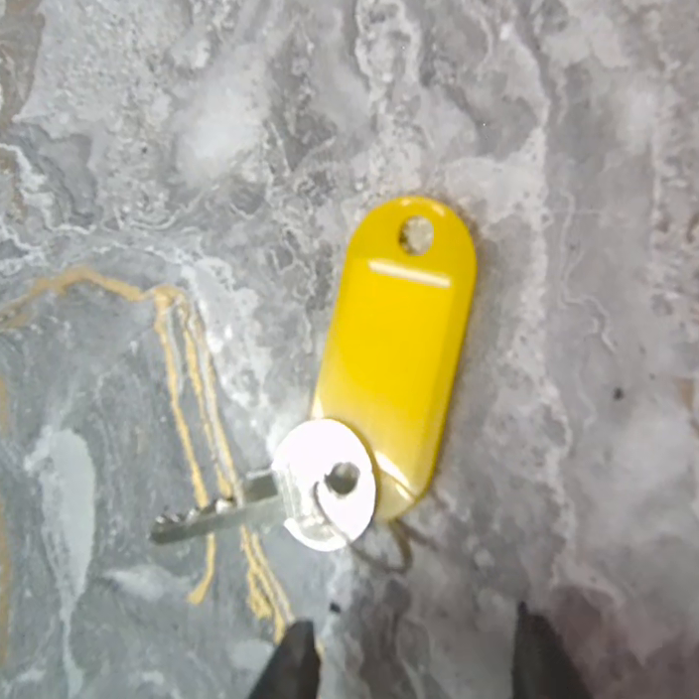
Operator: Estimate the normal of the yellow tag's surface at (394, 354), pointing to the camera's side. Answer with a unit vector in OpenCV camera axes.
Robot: [-0.35, -0.01, -0.94]
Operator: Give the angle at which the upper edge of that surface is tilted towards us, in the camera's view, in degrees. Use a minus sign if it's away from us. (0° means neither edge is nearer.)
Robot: 0
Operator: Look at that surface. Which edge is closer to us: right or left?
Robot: the right edge
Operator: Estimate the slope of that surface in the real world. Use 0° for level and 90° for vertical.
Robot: 1°
